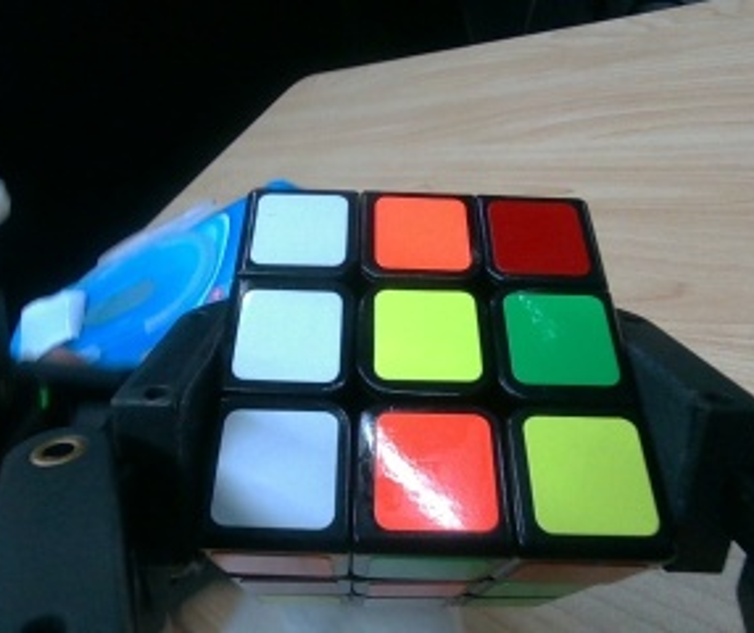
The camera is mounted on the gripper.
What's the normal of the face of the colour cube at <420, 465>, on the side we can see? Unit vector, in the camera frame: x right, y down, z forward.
[0.01, -0.53, -0.85]
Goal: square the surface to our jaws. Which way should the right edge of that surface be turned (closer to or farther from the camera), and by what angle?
turn it farther from the camera by 2°
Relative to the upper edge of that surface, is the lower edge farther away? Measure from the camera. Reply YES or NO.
NO
